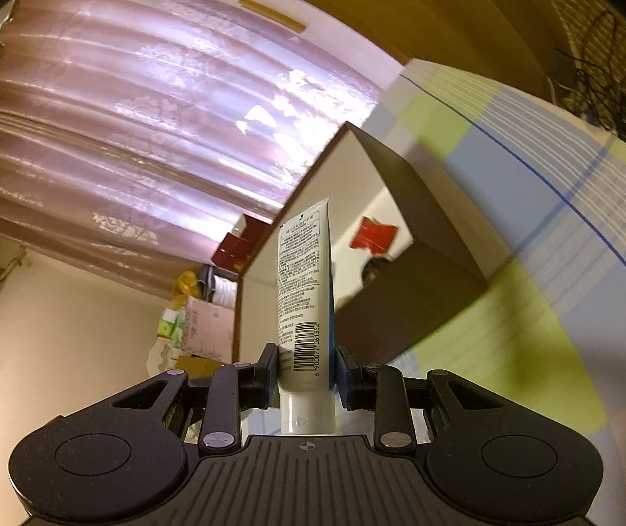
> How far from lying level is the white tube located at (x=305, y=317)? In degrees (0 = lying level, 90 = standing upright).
9 deg
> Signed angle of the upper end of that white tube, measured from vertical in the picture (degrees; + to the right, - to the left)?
0
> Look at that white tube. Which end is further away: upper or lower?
upper
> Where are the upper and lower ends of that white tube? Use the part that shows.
(x=306, y=199) and (x=304, y=434)
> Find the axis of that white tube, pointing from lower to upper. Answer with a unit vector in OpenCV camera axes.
[0.00, -0.95, 0.32]
